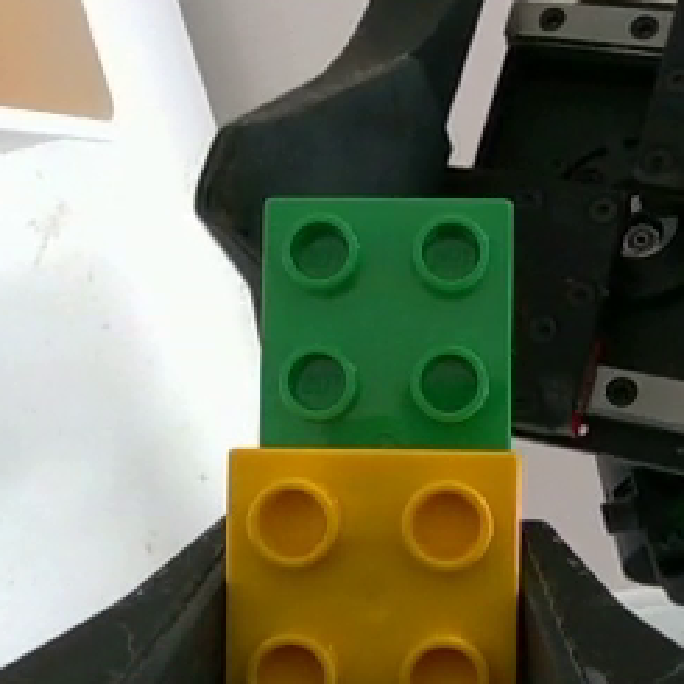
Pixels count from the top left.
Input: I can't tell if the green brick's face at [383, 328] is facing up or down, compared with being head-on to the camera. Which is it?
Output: Up
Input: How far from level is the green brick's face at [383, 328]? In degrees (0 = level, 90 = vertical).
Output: 76 degrees
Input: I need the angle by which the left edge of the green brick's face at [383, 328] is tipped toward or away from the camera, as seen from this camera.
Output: 1 degree away
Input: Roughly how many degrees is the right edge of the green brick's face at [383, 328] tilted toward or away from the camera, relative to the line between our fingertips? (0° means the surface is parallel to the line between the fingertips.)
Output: 2 degrees away
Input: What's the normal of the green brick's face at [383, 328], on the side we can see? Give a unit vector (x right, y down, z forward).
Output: [-0.06, -0.19, -0.98]
